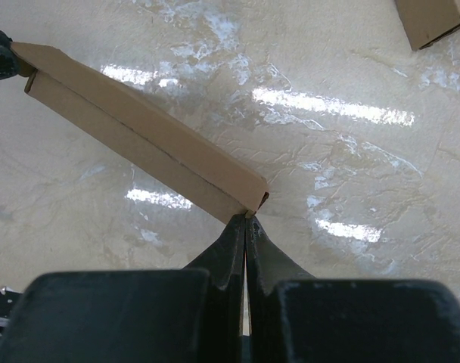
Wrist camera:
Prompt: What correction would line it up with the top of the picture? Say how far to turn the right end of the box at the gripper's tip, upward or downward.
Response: Turn it 34° upward.

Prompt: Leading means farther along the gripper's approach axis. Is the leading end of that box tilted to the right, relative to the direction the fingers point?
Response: No.

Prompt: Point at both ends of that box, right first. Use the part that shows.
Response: (258, 211) and (10, 45)

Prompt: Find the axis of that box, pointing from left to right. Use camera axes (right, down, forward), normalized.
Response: [0.83, 0.56, -0.05]

